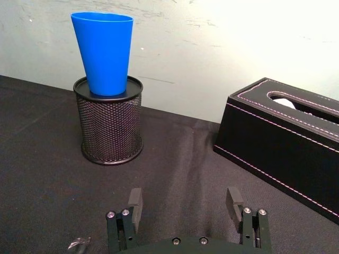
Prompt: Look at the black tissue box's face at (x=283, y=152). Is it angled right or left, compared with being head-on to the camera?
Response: left

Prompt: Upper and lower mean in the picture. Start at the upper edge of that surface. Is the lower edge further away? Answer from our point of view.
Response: yes

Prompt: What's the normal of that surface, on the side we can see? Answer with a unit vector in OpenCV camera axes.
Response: x=-0.68, y=0.38, z=-0.62

